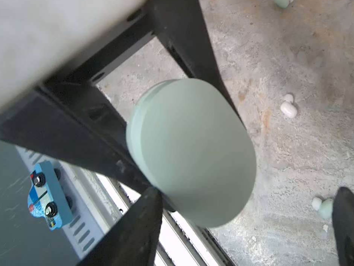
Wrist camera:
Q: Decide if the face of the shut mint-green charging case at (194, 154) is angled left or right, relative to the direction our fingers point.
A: Right
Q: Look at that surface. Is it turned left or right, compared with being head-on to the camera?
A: Right
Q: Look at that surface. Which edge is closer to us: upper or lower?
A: Upper
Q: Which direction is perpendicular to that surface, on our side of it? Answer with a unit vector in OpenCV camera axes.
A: (0.18, 0.16, -0.97)
